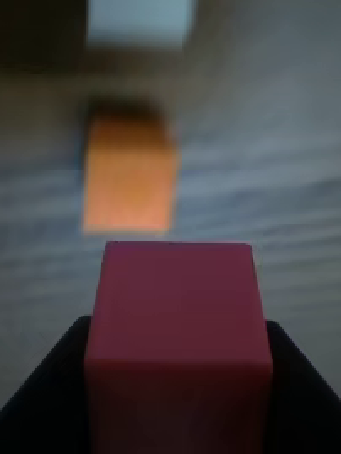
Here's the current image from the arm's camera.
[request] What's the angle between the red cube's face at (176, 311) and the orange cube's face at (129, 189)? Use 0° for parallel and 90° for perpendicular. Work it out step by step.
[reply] Normal (right, down, forward): [0.03, -0.77, -0.64]
Other normal: [0.09, 0.36, -0.93]
Result: 71°
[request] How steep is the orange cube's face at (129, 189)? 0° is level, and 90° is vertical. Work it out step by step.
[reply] Normal (right, down, forward): [0.09, 0.36, -0.93]
Up: [0.11, 0.48, -0.87]
Result: 7°
